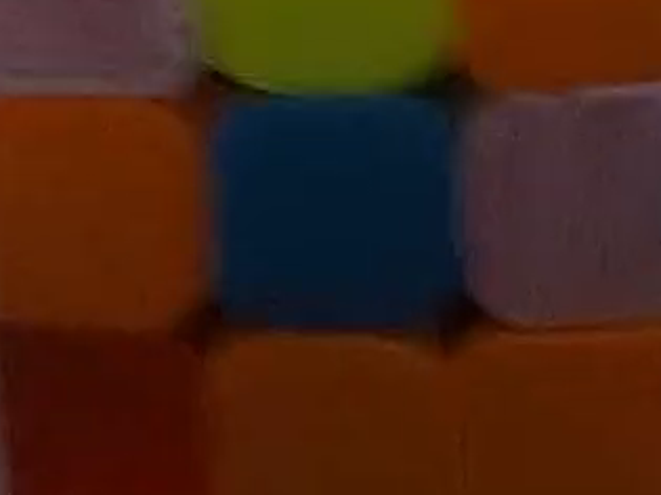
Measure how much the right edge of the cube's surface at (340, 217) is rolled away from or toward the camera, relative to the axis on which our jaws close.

Toward by 8 degrees.

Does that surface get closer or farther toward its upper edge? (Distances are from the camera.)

Closer.

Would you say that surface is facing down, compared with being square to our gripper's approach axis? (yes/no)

No.

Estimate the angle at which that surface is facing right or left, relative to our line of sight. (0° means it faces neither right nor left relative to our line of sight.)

Left by 6 degrees.

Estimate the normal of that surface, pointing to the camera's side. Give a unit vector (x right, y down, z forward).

x=-0.11, y=0.30, z=-0.95

